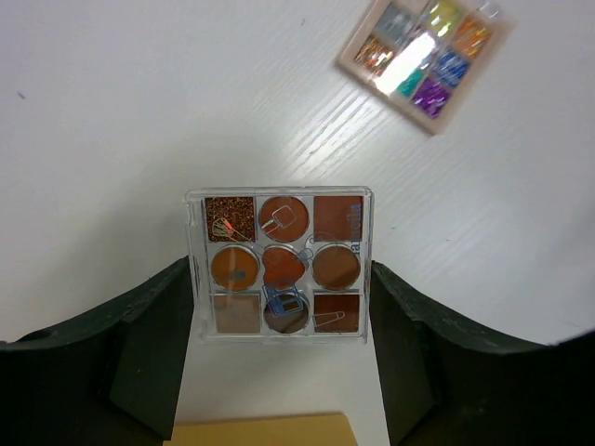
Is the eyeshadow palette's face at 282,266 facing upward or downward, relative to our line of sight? Down
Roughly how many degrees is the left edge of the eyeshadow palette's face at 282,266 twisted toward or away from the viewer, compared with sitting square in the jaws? Away by 1 deg
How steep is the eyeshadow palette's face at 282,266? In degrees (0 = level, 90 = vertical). 8 deg
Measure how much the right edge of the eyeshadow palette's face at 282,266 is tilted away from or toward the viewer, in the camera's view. Toward by 4 deg
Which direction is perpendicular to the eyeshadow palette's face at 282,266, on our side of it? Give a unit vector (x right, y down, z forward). [-0.02, 0.24, -0.97]
